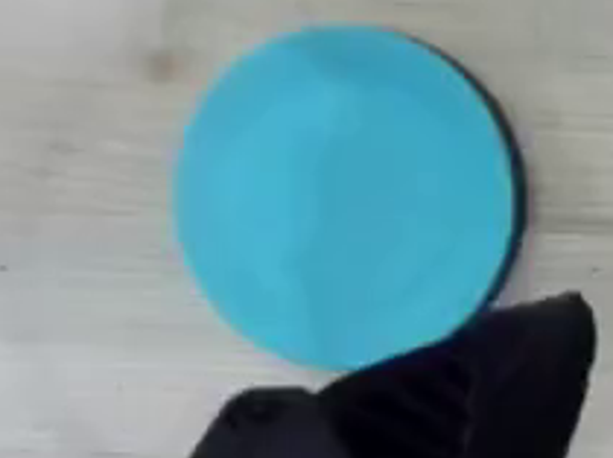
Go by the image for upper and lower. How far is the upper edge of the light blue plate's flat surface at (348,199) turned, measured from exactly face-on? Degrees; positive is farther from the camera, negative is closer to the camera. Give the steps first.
Normal (right, down, forward): x=-0.47, y=0.03, z=-0.88
Result: 0
